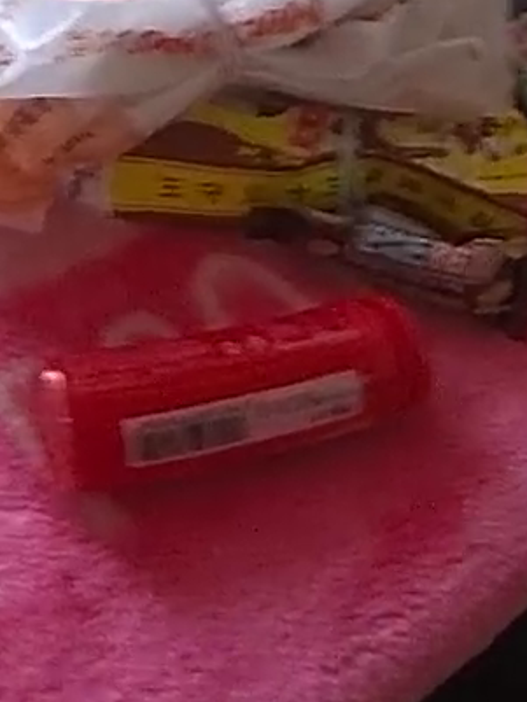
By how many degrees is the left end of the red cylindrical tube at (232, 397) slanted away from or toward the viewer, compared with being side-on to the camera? Toward by 24°.
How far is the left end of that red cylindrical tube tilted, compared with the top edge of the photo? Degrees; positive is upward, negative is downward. -15
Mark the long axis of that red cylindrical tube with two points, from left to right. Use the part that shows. (40, 439) and (420, 339)
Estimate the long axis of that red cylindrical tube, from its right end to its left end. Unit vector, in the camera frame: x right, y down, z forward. [-0.87, 0.24, -0.42]
